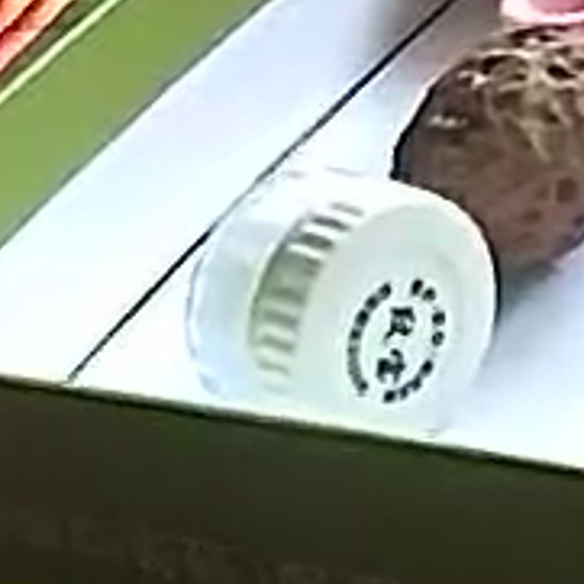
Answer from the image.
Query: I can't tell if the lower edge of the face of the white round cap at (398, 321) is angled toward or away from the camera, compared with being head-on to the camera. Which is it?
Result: away
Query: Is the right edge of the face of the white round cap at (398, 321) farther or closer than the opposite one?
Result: farther
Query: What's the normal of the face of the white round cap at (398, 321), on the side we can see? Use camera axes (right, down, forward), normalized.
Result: [0.60, 0.21, -0.77]
